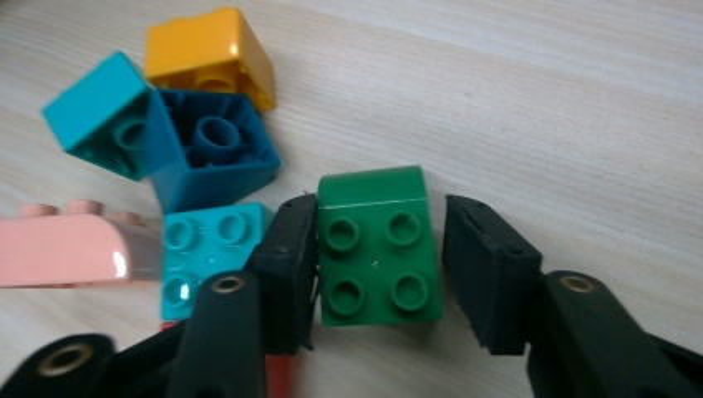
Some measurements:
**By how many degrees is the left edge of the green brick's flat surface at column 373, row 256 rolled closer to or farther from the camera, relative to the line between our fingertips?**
10 degrees farther

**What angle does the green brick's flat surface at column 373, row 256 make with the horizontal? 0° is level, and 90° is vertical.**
7 degrees

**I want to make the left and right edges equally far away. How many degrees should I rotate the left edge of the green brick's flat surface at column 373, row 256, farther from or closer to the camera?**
Turn it 6 degrees closer to the camera

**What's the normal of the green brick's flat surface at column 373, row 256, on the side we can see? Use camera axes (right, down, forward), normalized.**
x=-0.16, y=-0.13, z=-0.98

